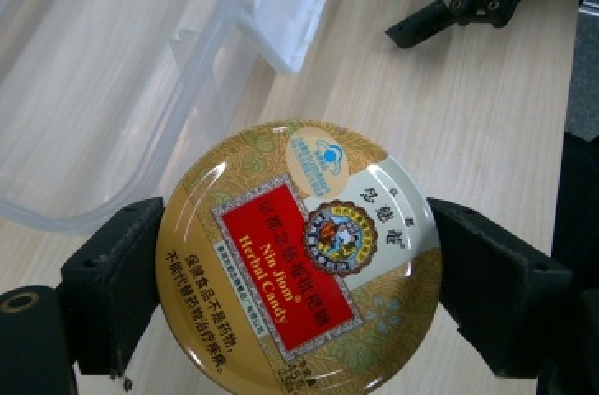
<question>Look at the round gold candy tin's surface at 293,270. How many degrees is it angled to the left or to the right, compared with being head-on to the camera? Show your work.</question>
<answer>Normal (right, down, forward): [0.06, -0.08, -1.00]
Result: 3 degrees right</answer>
